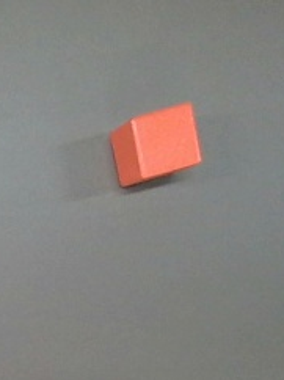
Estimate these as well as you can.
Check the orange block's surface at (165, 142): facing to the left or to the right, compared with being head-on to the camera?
right
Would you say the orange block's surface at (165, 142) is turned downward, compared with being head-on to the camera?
no
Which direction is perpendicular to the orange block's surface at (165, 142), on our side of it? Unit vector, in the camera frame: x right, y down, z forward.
x=0.40, y=-0.10, z=-0.91
